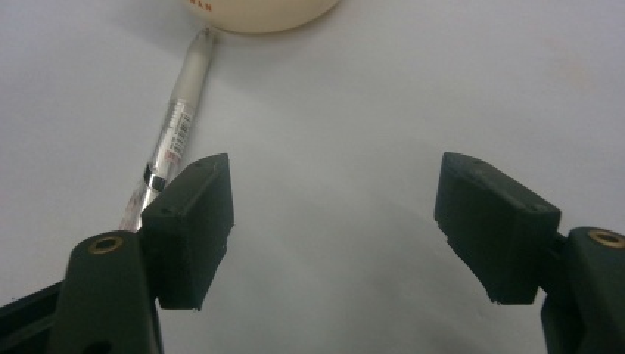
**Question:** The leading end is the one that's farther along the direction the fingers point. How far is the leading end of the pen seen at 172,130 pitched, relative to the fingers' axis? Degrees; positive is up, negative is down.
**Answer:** 46

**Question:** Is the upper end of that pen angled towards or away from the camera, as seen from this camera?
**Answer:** away

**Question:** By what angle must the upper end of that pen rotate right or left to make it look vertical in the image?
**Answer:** turn it left by 21°

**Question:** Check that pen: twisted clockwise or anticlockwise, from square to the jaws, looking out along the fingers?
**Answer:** clockwise

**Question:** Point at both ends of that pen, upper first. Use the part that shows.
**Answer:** 210,29 and 134,232

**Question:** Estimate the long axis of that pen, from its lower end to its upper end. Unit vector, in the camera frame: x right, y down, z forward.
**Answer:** (0.11, -0.88, 0.45)

